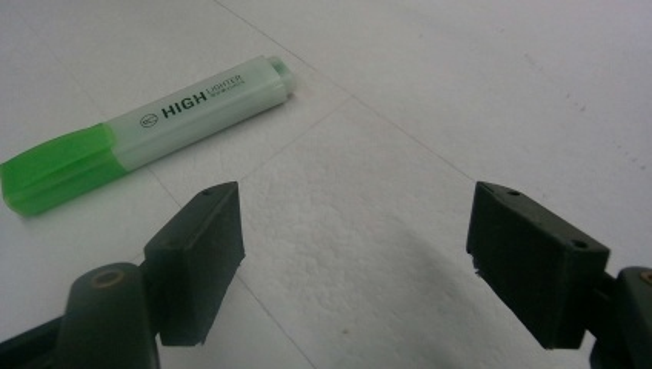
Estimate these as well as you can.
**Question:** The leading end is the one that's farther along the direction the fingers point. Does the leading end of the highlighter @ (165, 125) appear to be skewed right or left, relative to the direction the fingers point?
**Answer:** Right.

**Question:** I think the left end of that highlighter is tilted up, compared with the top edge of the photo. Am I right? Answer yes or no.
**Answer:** No.

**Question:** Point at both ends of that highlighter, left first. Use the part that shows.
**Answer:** (1, 197) and (289, 70)

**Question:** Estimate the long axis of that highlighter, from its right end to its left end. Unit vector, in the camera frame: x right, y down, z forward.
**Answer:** (-0.83, 0.48, -0.28)

